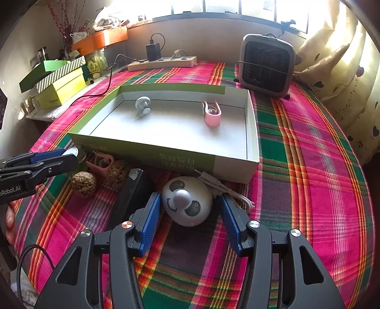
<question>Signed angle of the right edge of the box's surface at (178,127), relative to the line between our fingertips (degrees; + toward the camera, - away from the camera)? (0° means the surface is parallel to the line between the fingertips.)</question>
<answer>3</answer>
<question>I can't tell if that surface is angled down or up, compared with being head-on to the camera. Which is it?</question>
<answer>Up</answer>
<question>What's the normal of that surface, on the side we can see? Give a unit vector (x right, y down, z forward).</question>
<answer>x=-0.04, y=-0.65, z=-0.76</answer>
